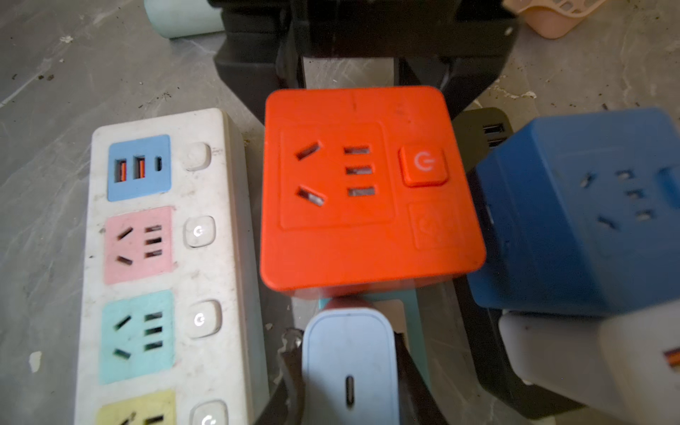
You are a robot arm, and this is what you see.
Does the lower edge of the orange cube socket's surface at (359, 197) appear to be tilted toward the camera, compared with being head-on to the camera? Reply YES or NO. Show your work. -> Normal (right, down, forward): (0.02, -0.31, -0.95)
Result: YES
